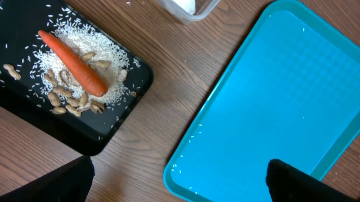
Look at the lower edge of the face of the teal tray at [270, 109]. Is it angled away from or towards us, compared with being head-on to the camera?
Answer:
away from us
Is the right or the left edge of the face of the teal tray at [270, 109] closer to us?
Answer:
the left edge
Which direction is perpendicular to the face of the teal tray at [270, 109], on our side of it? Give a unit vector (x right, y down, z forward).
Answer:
x=0.08, y=0.21, z=-0.98
